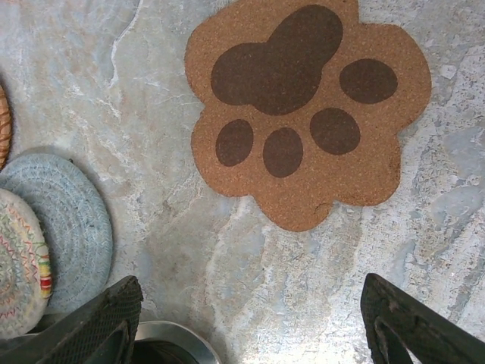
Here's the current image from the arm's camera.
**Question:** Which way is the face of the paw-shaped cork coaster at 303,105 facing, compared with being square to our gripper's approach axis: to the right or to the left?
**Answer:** to the left

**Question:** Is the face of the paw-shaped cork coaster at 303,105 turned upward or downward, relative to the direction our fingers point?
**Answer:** upward

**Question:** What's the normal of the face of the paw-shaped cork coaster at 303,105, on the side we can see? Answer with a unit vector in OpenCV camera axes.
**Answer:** [-0.29, 0.08, -0.95]

